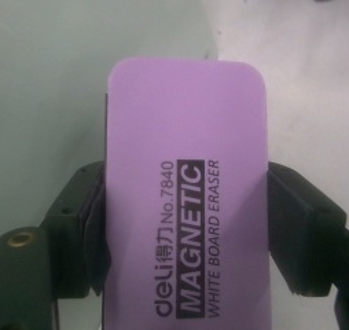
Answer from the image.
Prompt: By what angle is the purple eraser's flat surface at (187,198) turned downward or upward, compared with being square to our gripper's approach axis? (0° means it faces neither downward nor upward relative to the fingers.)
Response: 25 deg up.

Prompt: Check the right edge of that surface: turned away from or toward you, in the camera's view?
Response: Away.

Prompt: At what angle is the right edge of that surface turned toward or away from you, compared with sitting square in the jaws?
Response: 6 deg away.

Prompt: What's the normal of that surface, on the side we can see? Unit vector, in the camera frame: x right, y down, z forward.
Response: (0.18, -0.13, -0.97)

